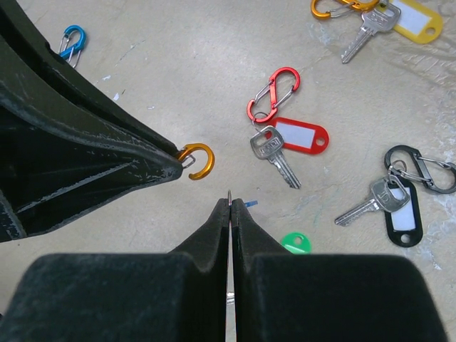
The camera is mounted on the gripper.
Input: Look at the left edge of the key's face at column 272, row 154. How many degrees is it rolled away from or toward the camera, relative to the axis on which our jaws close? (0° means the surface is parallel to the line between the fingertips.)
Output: 17° away
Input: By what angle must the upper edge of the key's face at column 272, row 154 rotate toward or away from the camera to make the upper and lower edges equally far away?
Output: turn it 1° away from the camera
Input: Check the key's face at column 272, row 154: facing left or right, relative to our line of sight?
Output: left
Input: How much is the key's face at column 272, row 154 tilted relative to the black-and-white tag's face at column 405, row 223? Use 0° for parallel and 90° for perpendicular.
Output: 10°
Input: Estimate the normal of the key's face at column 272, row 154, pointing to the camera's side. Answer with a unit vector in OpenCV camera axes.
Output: [-0.31, 0.08, -0.95]
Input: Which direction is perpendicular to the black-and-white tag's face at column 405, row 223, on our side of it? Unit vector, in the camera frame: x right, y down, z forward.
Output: [-0.32, -0.09, -0.94]
